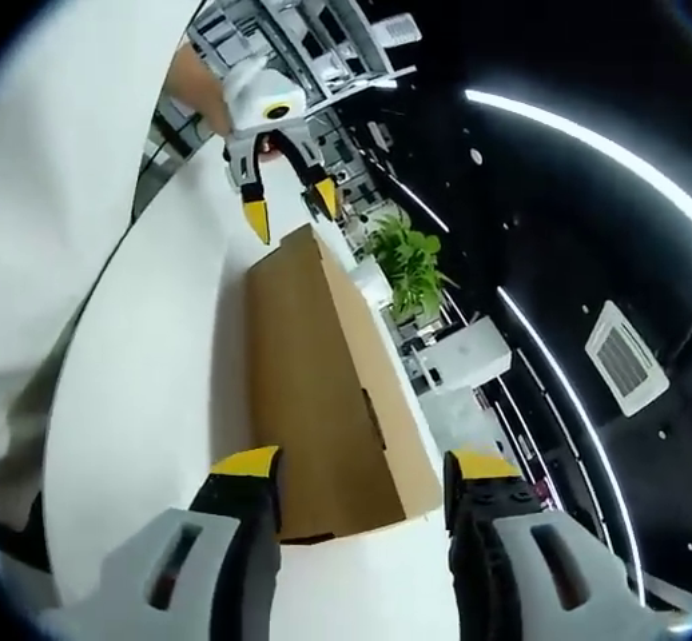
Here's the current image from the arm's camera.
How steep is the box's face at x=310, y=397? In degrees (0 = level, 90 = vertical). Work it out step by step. Normal (right, down, forward): x=-0.51, y=-0.49, z=-0.71
Up: x=0.86, y=-0.47, z=-0.22
Result: 87°
